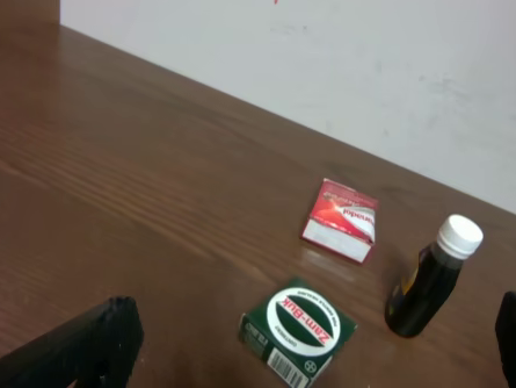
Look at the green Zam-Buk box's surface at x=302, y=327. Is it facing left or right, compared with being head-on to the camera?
right
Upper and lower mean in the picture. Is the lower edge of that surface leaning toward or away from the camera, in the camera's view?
toward
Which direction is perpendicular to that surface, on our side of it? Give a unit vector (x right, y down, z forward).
x=0.23, y=-0.78, z=-0.58
